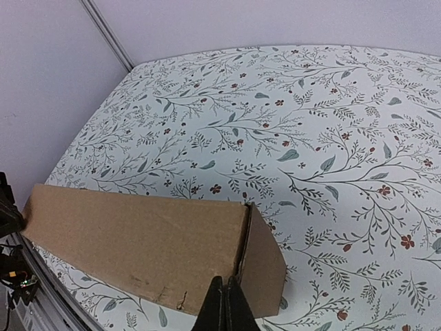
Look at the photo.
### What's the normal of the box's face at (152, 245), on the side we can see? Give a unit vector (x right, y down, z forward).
(-0.32, -0.57, -0.75)

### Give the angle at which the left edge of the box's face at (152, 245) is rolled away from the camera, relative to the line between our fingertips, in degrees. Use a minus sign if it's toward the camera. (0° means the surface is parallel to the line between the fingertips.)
18

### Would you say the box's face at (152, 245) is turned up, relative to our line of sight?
Yes

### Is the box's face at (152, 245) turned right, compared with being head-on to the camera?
No

